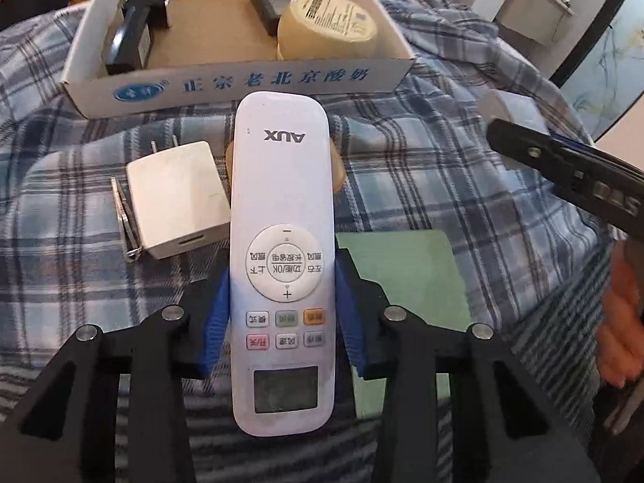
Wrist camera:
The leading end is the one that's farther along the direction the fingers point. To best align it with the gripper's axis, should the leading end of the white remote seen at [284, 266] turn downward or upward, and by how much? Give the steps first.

Ends: upper [285, 91]; lower [283, 436]
Axis, lower to upper (right, down, forward): x=-0.02, y=-1.00, z=0.09
Fingers: x=-0.13, y=-0.46, z=0.88
Result: Turn it down by 58°

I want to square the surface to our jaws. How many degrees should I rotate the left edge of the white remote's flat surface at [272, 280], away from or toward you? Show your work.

Normal (right, down, forward): x=0.27, y=-0.09, z=-0.96
Line between the fingertips: x=0.99, y=-0.01, z=0.14
Result: Turn it away from me by 8°

